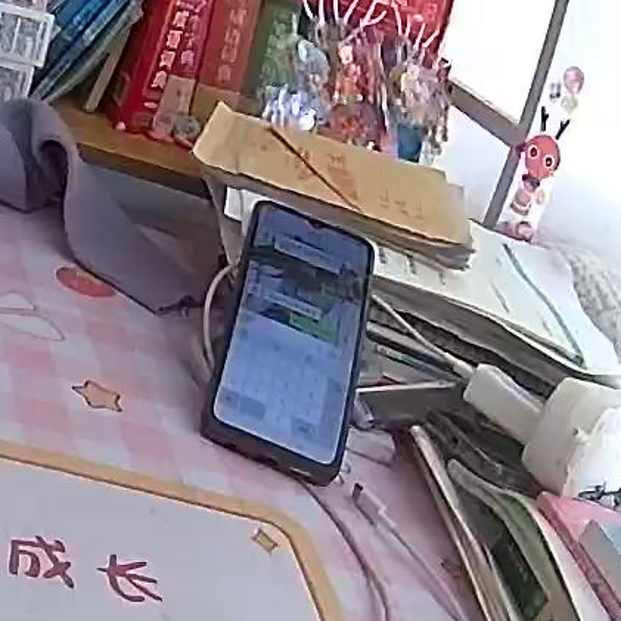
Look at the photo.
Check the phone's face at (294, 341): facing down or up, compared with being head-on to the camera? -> up
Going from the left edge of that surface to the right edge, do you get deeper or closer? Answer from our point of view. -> deeper
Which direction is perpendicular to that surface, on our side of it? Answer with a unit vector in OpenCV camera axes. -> x=0.32, y=-0.59, z=-0.74
